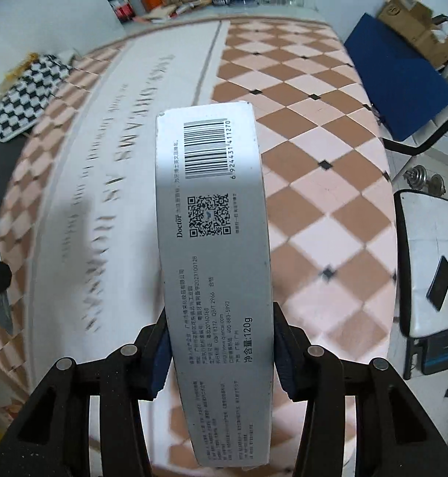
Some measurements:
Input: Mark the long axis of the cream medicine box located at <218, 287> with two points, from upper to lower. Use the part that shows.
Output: <207, 102> and <232, 468>
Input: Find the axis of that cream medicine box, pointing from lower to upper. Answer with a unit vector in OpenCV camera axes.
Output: (-0.06, -1.00, 0.01)
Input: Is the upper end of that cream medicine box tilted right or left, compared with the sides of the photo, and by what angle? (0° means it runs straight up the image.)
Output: 4 deg left
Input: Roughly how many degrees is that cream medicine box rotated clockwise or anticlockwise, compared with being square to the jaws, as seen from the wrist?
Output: 4 deg anticlockwise
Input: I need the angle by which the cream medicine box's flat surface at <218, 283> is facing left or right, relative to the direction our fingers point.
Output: 3 deg left
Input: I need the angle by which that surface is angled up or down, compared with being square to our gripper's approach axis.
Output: 13 deg up
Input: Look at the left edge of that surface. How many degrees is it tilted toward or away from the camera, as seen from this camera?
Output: 3 deg away from the camera
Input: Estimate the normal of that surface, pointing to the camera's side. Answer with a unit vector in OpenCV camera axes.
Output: (-0.03, -0.01, -1.00)
